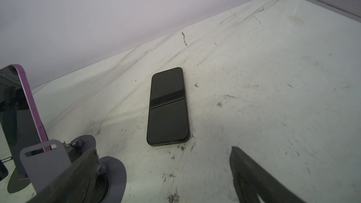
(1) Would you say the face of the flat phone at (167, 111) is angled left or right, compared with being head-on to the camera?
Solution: Left
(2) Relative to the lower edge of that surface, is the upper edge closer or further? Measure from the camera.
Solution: Further
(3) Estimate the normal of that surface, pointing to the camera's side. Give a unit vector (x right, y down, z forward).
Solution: x=-0.27, y=-0.53, z=-0.81
